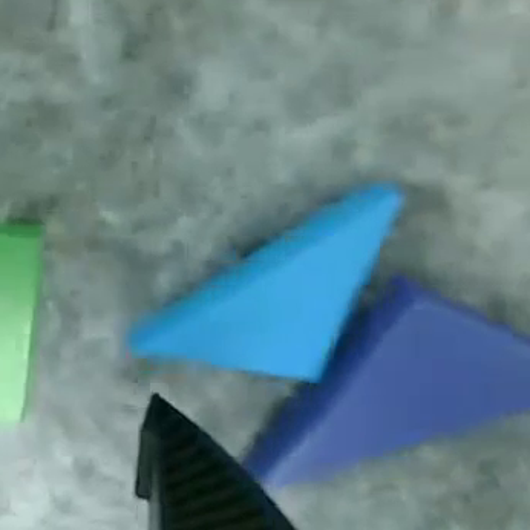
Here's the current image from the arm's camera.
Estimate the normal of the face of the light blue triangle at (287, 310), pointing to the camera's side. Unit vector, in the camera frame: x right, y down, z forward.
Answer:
[0.34, 0.42, -0.84]
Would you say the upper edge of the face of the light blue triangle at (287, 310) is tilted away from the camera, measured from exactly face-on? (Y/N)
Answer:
N
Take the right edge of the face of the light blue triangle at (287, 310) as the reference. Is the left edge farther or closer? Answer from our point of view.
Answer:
Closer.
